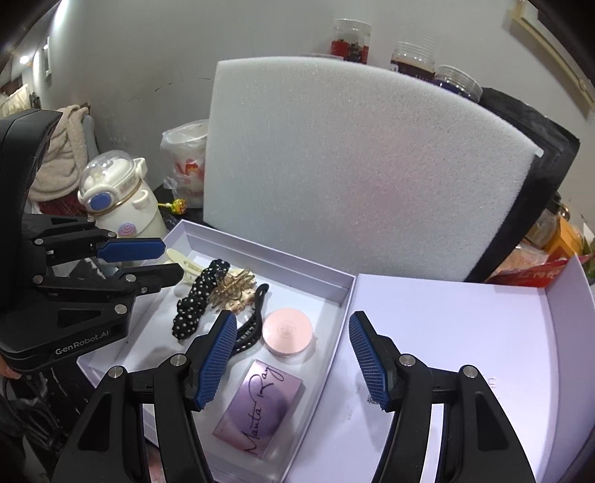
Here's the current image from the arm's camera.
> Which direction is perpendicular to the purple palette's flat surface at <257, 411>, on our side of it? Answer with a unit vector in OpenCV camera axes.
(0.04, -0.69, -0.73)
